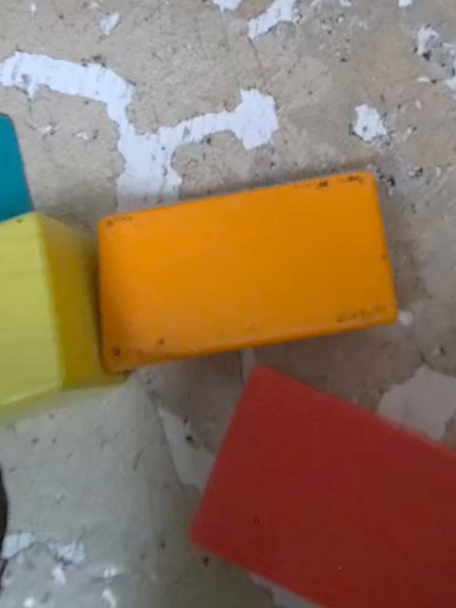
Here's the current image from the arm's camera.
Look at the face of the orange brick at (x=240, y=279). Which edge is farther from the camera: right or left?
Left.
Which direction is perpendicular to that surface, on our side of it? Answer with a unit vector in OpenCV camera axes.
x=-0.19, y=-0.05, z=-0.98
